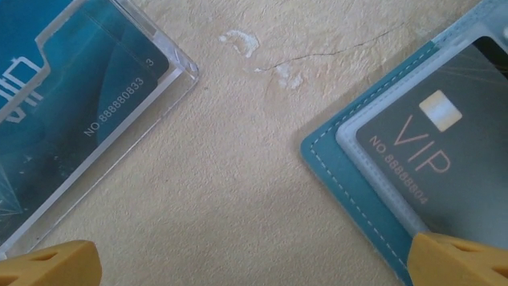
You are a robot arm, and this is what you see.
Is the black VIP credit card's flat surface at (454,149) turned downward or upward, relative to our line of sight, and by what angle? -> 4° up
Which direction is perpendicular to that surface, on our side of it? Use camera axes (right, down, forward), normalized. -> (-0.15, -0.09, -0.98)
